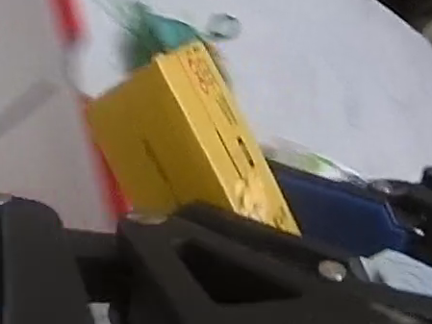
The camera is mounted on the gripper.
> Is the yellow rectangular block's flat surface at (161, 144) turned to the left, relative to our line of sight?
yes
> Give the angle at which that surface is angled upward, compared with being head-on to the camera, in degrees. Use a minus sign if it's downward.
-18
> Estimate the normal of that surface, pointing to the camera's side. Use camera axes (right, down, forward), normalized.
x=-0.41, y=0.29, z=-0.87
